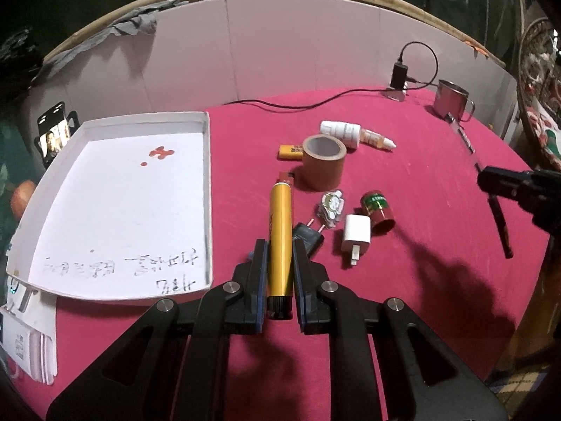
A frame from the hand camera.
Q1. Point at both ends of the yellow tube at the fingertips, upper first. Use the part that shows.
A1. (281, 173) and (279, 319)

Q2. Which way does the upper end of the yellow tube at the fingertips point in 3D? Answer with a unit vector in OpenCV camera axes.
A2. [0.01, -0.85, 0.53]

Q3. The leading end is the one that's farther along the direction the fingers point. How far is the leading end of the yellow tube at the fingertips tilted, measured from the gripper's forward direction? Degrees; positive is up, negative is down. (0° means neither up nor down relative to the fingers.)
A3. 38

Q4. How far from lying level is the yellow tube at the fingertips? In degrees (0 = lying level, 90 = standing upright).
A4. 6 deg

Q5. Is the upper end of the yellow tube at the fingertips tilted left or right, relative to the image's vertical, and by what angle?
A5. 1 deg right

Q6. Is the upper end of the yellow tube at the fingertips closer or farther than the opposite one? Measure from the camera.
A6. farther

